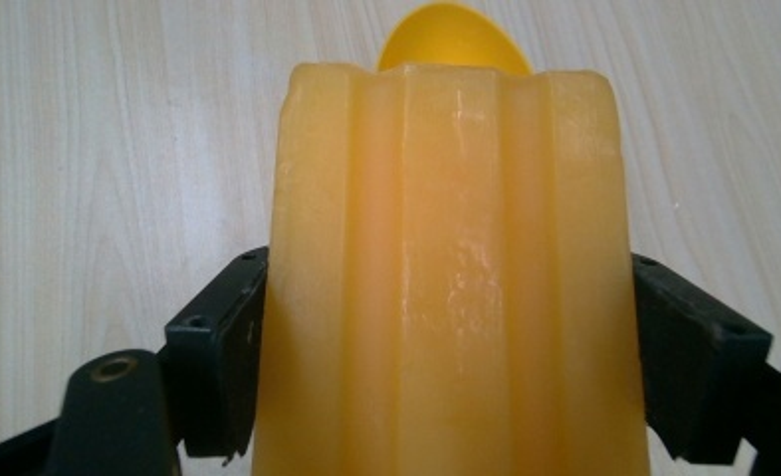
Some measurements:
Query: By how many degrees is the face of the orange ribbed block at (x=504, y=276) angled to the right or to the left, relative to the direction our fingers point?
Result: to the right by 5°
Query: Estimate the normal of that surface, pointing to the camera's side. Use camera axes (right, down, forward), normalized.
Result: (0.07, -0.17, -0.98)
